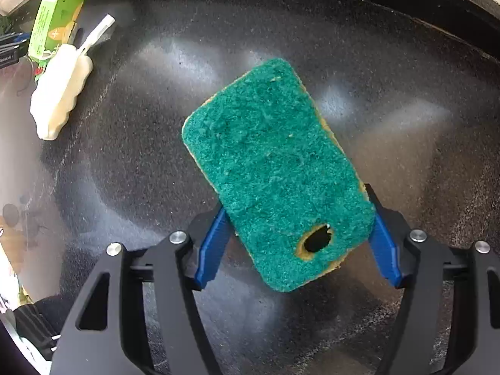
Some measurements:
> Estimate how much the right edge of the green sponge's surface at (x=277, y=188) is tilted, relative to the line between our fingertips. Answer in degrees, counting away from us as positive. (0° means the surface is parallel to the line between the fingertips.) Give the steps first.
Normal (right, down, forward): x=-0.20, y=0.12, z=-0.97
Line between the fingertips: x=0.98, y=0.03, z=-0.20
Result: 0
